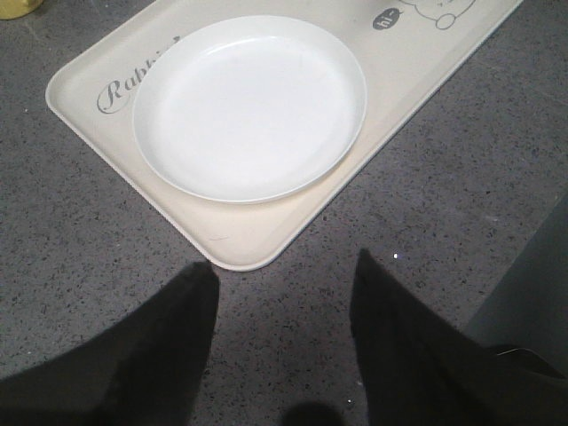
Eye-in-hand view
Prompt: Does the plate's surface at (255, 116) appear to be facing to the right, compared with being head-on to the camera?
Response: No

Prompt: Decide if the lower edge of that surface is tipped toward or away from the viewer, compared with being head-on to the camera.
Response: Toward the viewer

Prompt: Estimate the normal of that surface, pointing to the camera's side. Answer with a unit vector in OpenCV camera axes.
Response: [-0.10, -0.43, -0.90]

